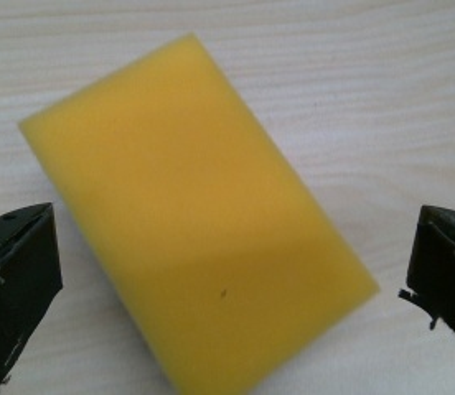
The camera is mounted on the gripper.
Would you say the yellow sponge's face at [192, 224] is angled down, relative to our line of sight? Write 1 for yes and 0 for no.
0
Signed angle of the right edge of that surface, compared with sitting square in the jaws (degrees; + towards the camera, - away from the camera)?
-2
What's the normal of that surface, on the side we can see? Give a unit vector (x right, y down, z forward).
(0.11, -0.22, -0.97)
